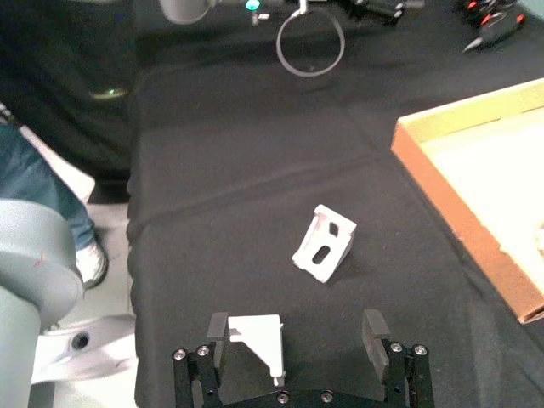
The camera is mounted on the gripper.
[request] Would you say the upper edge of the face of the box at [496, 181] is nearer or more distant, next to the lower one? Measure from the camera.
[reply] more distant
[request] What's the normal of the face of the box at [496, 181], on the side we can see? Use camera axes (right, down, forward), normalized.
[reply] x=-0.07, y=-0.58, z=-0.81
